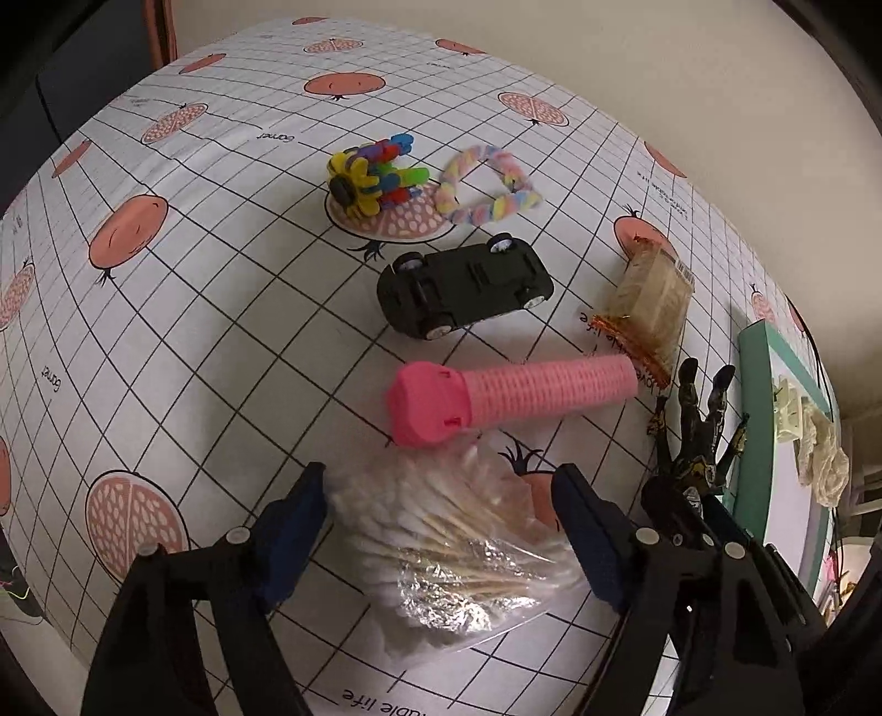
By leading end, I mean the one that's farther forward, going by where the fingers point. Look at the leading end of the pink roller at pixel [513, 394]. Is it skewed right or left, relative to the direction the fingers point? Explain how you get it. Ends: right [636, 373]; left [388, 412]
Axis, left to right (right, down, forward): (0.94, -0.09, 0.32)
Fingers: (-0.02, -0.20, 0.98)
Result: right
